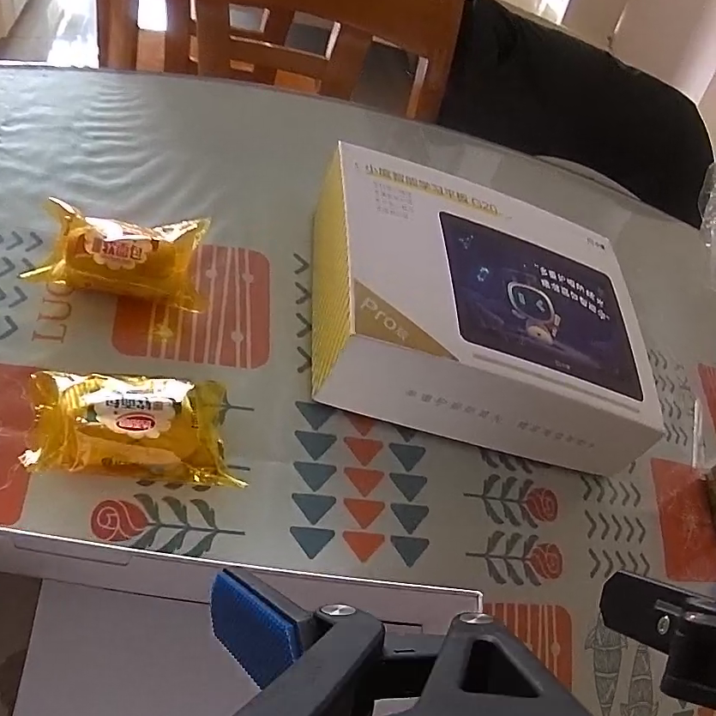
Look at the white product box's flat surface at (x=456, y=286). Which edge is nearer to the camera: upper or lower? Lower.
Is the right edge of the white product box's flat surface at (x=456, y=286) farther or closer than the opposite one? Farther.
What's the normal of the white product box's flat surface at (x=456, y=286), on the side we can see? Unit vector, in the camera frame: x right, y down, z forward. x=0.36, y=-0.55, z=-0.75
